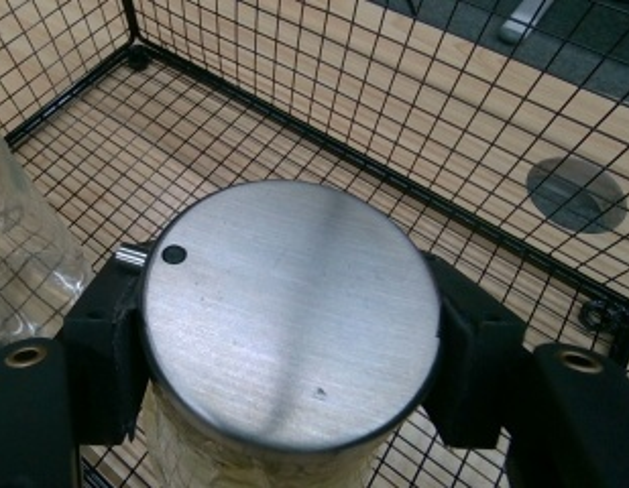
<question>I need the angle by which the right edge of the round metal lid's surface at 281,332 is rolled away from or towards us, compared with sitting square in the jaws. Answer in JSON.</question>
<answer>{"direction": "away", "degrees": 2}</answer>
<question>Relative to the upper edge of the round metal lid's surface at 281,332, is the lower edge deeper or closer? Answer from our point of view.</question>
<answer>closer</answer>
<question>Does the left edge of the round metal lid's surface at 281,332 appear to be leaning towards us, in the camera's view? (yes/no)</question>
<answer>yes</answer>
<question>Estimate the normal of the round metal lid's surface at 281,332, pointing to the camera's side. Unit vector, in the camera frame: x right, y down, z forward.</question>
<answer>x=0.20, y=-0.58, z=-0.79</answer>
